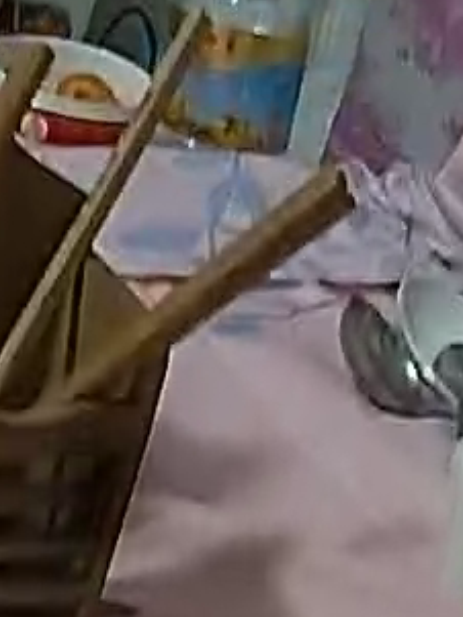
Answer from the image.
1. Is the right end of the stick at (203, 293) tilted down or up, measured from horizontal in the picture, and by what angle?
37 deg up
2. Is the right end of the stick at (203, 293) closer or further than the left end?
closer
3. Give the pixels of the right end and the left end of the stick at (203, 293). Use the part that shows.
(351, 181) and (53, 407)
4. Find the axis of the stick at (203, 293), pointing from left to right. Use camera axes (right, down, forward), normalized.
x=0.74, y=-0.55, z=-0.38
